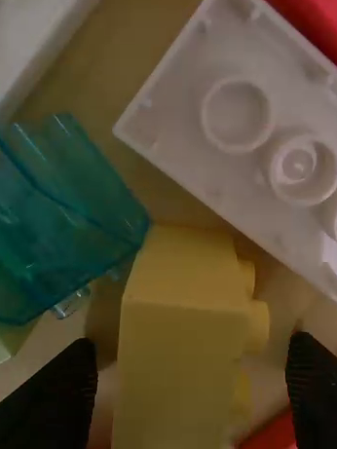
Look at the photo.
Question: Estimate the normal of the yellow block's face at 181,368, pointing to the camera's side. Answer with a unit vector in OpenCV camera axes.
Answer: x=-0.09, y=0.35, z=-0.93

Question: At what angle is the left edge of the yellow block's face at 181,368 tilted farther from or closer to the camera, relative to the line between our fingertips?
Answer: Farther by 2°.

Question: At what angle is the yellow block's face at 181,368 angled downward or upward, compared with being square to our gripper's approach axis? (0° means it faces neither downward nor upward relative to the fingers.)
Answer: Up by 7°.

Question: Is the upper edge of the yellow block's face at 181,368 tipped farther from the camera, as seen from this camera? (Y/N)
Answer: N

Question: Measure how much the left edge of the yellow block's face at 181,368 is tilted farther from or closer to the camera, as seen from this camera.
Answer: Farther by 4°.

